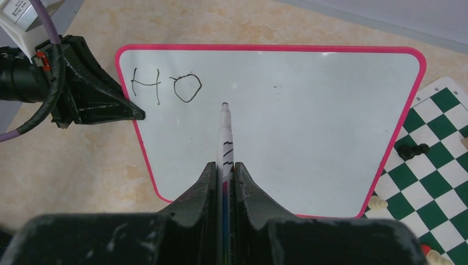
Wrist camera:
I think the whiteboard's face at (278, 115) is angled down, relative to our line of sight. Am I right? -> Yep.
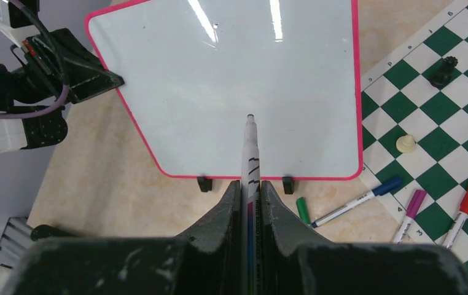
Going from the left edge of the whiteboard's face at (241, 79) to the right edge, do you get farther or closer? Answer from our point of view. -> Closer.
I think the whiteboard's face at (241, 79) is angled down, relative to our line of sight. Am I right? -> Yep.
